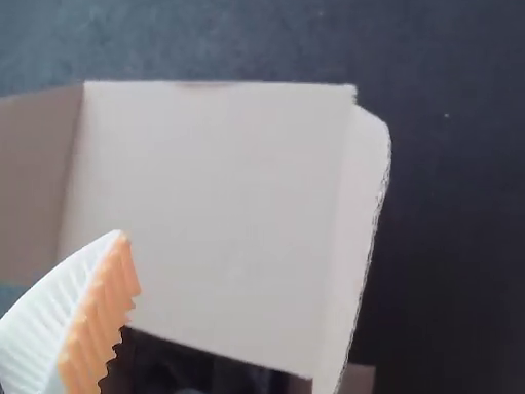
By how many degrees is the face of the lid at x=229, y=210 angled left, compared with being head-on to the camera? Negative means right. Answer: 28
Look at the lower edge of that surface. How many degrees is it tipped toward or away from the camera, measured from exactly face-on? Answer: 11 deg toward the camera.
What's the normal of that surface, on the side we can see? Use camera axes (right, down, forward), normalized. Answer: [-0.40, -0.19, -0.89]
